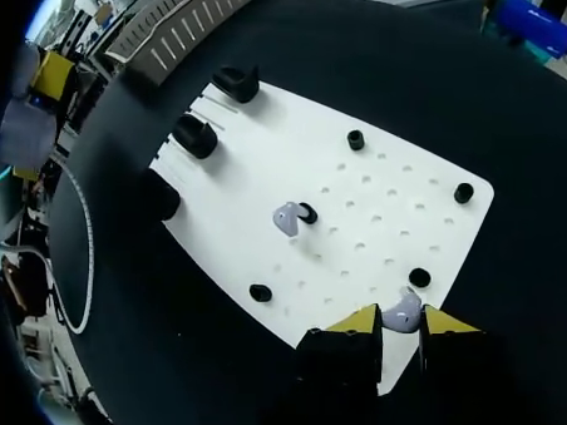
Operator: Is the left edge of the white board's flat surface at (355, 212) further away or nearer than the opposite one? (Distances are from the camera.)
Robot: further away
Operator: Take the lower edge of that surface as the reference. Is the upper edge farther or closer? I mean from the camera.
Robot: farther
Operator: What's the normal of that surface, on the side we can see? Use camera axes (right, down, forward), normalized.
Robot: (-0.40, -0.29, -0.87)
